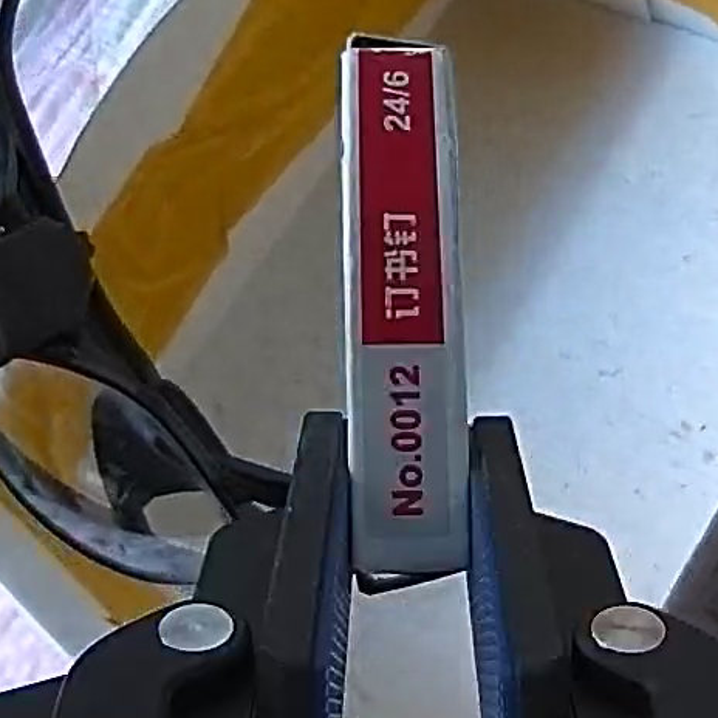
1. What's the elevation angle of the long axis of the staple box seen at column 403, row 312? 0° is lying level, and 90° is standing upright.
12 deg
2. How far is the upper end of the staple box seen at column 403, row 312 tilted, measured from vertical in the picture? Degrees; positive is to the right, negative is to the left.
-2
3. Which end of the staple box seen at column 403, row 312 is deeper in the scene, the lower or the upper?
The upper end
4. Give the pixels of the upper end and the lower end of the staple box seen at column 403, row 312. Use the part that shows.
column 393, row 33 and column 413, row 590
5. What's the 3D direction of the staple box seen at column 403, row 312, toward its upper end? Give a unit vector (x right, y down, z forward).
x=-0.02, y=-0.99, z=0.15
